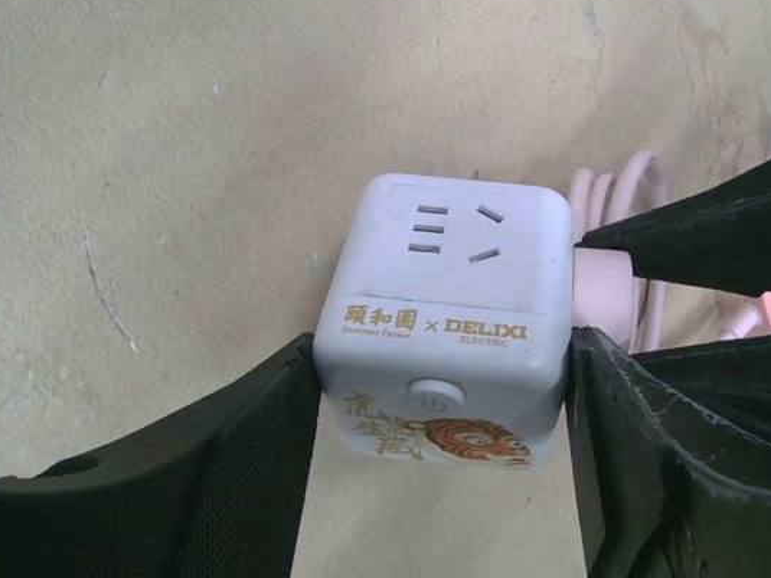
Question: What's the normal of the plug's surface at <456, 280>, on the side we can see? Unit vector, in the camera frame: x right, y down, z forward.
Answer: [-0.11, -0.56, -0.82]

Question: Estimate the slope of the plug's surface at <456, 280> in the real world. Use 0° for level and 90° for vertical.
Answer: 49 degrees

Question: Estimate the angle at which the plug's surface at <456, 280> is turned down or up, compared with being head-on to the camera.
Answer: Up by 35 degrees

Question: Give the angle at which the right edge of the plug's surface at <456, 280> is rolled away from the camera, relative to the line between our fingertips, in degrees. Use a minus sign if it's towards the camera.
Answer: 0

